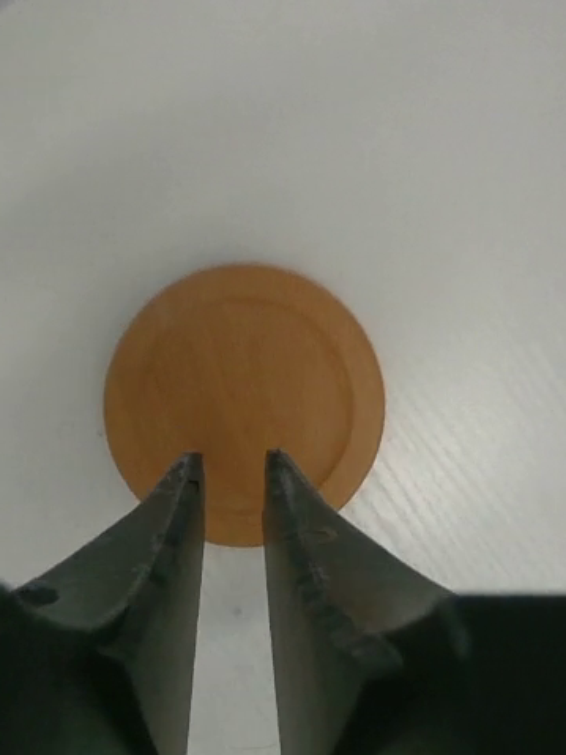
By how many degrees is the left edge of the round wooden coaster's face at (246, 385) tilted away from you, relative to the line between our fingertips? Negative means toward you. 3
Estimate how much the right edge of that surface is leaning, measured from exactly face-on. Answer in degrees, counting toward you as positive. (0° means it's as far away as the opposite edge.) 3
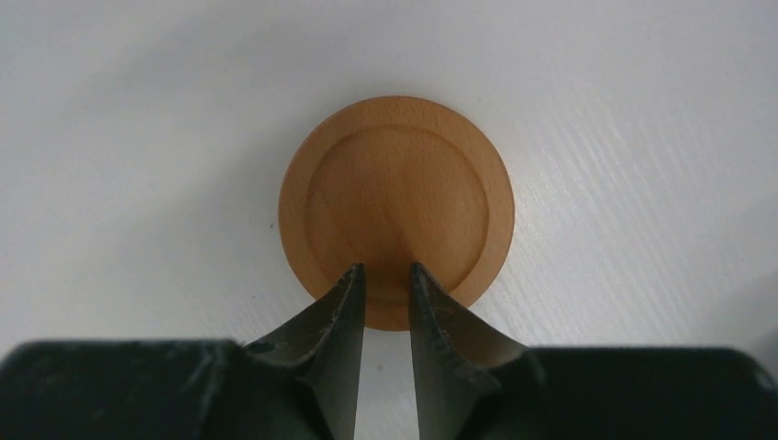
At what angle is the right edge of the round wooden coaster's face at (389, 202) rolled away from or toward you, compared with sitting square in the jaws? 5 deg toward me
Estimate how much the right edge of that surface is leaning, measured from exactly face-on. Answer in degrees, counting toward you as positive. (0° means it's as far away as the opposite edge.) 5
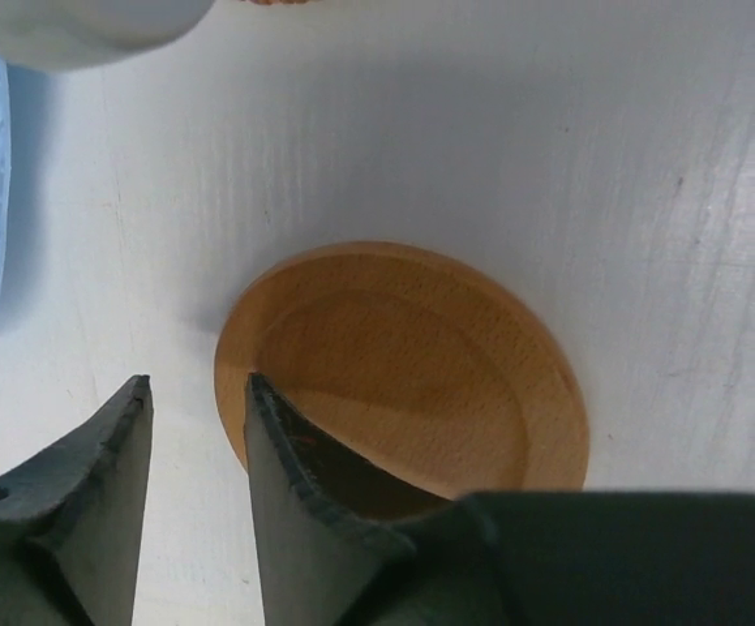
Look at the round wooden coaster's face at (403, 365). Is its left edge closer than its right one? no
